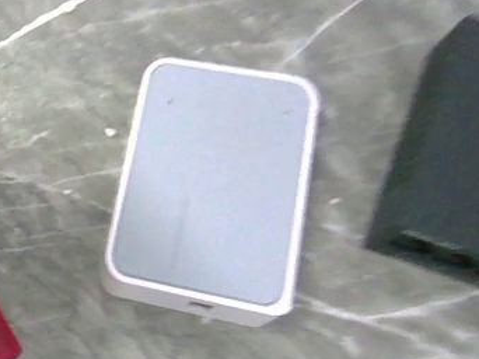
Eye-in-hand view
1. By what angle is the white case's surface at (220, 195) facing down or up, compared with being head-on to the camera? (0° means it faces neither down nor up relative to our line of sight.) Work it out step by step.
Normal (right, down, forward): [0.30, -0.42, -0.86]
Result: 25 deg up
